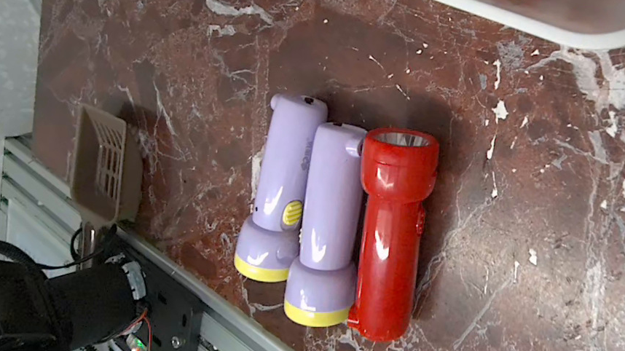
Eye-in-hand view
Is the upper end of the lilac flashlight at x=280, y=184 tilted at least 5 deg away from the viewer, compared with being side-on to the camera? No
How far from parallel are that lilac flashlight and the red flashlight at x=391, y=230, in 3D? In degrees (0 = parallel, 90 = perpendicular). 10 deg
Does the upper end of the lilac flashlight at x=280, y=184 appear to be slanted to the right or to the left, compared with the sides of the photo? Right
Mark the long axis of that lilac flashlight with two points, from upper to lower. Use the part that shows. x=297, y=94 and x=262, y=281
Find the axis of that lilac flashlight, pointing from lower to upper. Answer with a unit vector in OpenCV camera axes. (0.17, -0.95, -0.27)
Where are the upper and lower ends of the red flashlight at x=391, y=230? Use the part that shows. x=400, y=129 and x=381, y=341
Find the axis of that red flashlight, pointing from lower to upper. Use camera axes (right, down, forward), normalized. (0.03, -0.93, -0.36)
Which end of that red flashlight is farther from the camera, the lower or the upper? Lower
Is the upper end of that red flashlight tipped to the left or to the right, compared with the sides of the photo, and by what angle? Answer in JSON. {"direction": "right", "degrees": 5}
